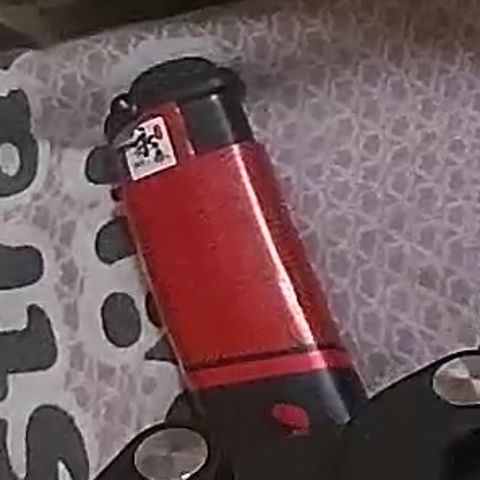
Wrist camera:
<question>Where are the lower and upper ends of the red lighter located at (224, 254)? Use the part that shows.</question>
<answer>(302, 438) and (160, 65)</answer>
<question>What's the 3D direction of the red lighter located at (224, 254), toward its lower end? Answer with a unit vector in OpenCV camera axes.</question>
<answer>x=0.33, y=0.90, z=-0.28</answer>
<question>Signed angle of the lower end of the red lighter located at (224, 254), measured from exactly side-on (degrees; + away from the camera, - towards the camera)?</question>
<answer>-16</answer>
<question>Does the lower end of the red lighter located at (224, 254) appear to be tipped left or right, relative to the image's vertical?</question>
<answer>Right</answer>
